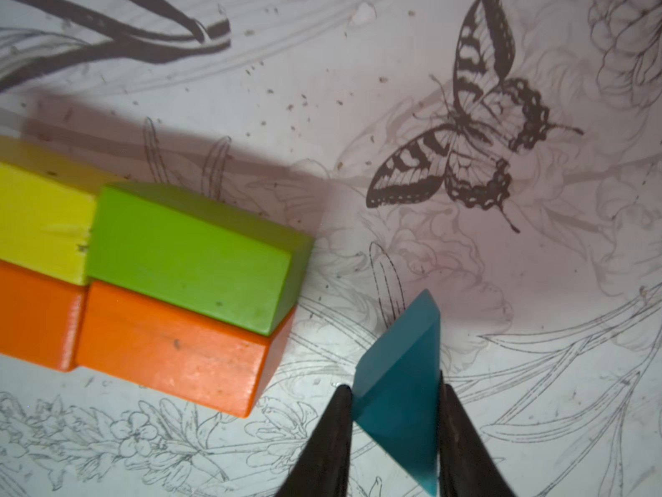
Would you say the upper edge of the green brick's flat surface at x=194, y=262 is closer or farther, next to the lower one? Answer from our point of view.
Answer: closer
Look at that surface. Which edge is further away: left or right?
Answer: the left edge
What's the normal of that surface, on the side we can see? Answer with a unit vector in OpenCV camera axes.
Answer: (-0.18, 0.18, -0.97)
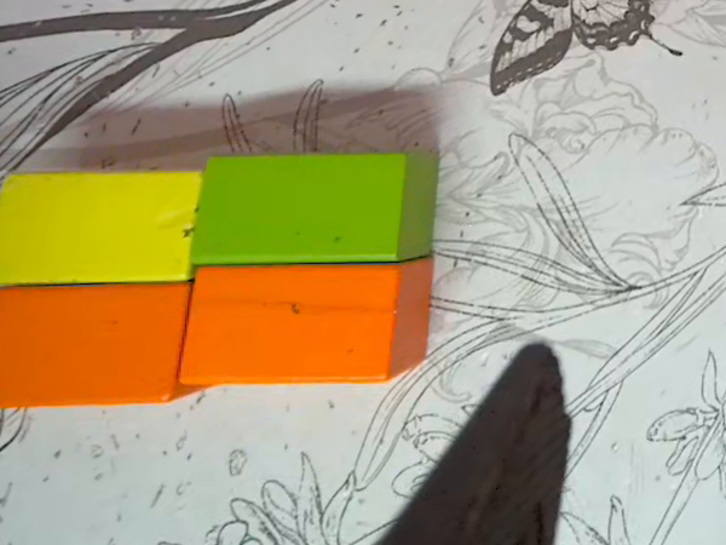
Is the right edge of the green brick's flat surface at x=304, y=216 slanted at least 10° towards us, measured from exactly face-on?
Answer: yes
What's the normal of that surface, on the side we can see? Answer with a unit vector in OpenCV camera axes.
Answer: (-0.39, 0.04, -0.92)
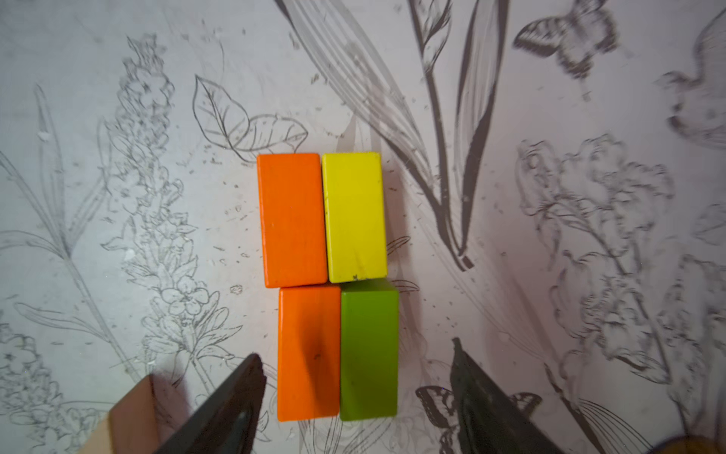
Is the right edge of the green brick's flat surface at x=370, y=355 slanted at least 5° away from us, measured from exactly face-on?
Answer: yes
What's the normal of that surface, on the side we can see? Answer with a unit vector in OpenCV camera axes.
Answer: (0.18, 0.03, -0.98)
